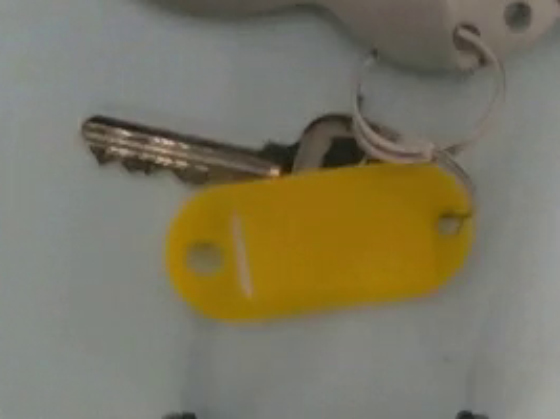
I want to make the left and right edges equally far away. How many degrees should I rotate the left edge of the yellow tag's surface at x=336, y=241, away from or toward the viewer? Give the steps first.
Normal (right, down, forward): x=0.01, y=0.10, z=-1.00
Result: Turn it 4° away from the viewer
